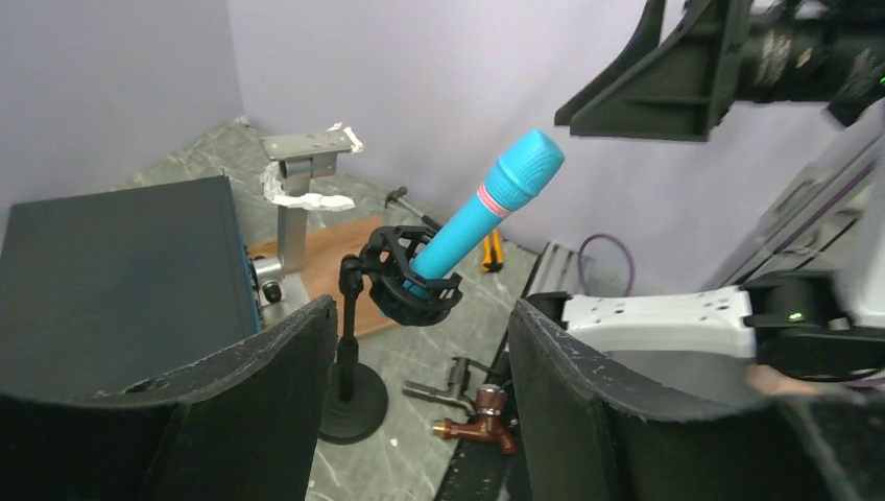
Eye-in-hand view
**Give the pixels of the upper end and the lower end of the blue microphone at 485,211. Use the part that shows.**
553,141 and 420,277

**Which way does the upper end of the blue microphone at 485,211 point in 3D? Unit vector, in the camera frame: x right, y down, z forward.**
x=0.61, y=-0.63, z=-0.48

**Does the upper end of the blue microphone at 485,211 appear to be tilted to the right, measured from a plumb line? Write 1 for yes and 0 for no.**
1

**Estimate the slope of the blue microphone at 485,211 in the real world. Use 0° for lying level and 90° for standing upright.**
60 degrees

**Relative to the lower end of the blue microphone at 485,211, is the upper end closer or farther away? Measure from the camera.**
Closer

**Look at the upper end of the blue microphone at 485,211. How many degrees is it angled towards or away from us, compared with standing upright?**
Away from us by 16 degrees

